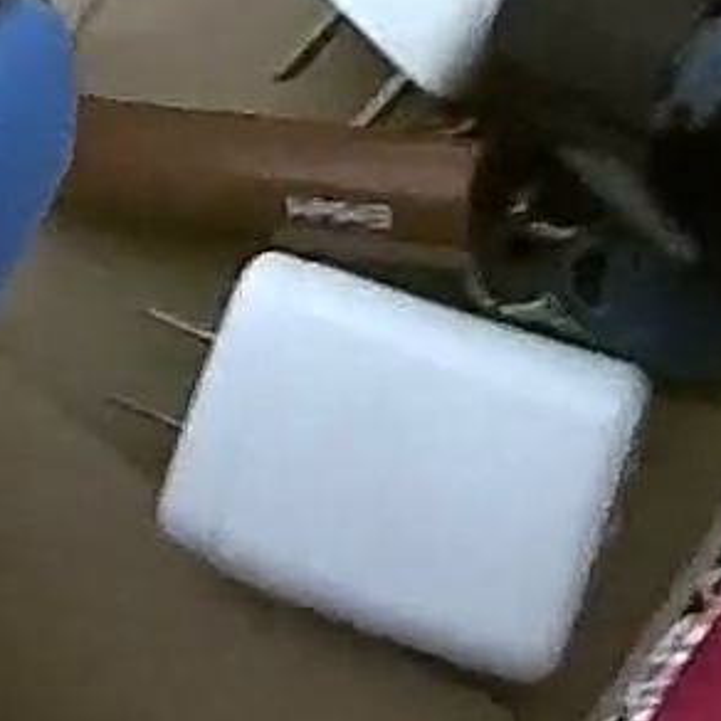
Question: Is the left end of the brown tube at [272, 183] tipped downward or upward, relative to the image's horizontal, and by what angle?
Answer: 6 deg upward

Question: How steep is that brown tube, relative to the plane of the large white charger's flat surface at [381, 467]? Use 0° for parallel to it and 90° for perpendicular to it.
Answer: 14 deg

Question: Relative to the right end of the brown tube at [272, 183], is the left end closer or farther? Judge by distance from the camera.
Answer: Farther

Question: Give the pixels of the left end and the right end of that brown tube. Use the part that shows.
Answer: [62, 157] and [484, 200]

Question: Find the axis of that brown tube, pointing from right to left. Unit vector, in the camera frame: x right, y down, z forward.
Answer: x=-0.84, y=-0.11, z=0.53

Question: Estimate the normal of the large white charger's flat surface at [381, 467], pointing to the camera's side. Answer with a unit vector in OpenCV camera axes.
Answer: x=-0.31, y=0.02, z=-0.95

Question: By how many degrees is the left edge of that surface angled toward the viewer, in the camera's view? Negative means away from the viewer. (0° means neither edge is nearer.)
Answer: -17

